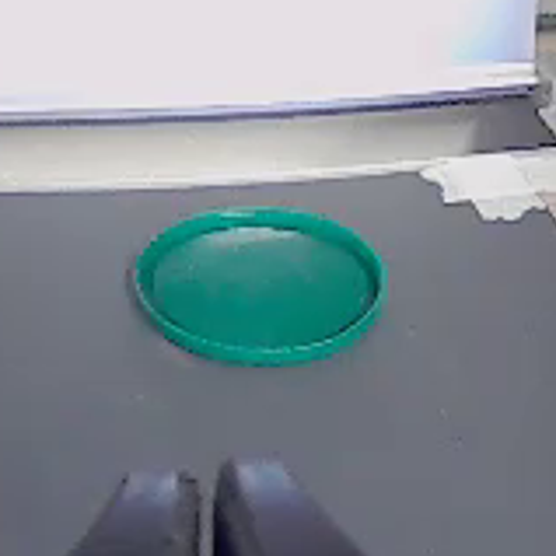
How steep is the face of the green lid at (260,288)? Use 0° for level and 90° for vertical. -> 2 degrees
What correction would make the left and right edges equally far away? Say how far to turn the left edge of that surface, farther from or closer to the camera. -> Turn it 2 degrees farther from the camera
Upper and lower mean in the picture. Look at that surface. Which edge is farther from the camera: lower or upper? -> The upper edge
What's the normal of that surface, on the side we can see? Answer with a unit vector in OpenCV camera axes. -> (0.03, -0.78, -0.63)
